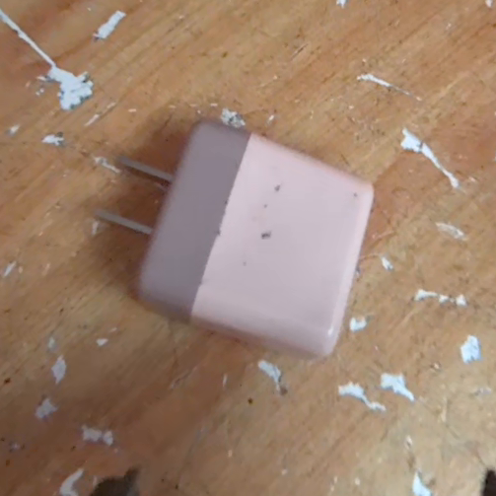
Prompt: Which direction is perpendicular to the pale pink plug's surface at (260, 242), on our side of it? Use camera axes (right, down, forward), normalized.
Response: [0.09, -0.17, -0.98]

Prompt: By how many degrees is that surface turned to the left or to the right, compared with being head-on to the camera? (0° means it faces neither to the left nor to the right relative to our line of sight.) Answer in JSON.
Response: {"direction": "right", "degrees": 6}

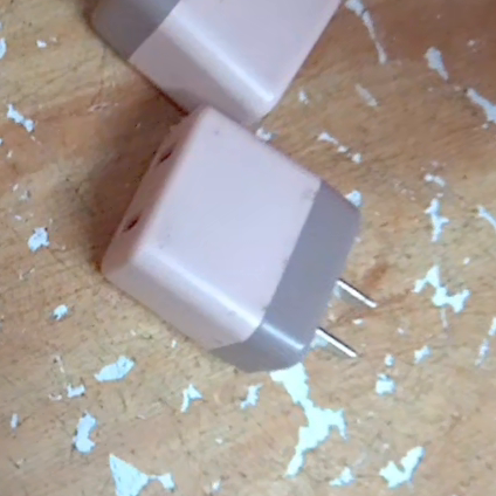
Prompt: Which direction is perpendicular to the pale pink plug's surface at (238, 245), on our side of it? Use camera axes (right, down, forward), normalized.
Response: [0.46, -0.18, -0.87]

